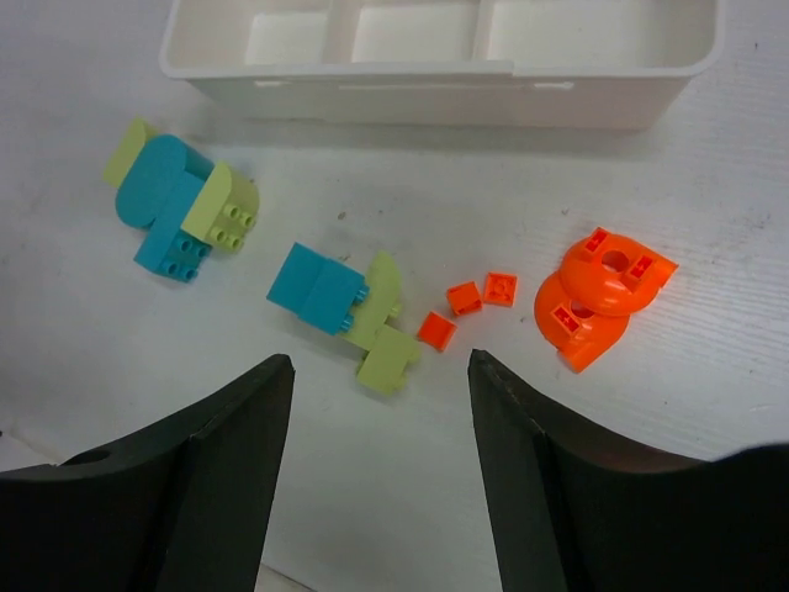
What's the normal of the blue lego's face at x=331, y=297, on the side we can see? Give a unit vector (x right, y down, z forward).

[0.08, -0.04, -1.00]

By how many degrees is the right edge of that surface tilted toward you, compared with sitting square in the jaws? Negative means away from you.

-5

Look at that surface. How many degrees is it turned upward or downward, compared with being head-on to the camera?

2° up

